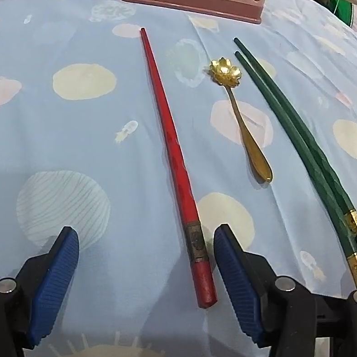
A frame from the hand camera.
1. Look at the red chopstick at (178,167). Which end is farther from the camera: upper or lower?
Upper
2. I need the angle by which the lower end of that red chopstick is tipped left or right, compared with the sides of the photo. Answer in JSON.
{"direction": "right", "degrees": 14}
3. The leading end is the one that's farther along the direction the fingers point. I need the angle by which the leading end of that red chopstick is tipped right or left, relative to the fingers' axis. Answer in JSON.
{"direction": "left", "degrees": 8}
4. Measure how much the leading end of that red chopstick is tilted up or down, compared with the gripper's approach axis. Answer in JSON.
{"direction": "up", "degrees": 36}
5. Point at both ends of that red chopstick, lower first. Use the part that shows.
(208,308) and (141,28)
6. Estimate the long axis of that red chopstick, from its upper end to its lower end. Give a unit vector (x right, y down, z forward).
[0.19, 0.82, -0.54]
